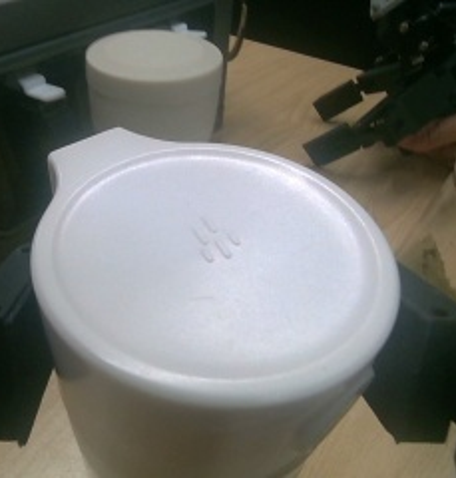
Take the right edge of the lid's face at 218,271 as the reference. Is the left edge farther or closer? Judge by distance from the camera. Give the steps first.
Normal (right, down, forward): [0.13, -0.69, -0.71]
Result: Closer
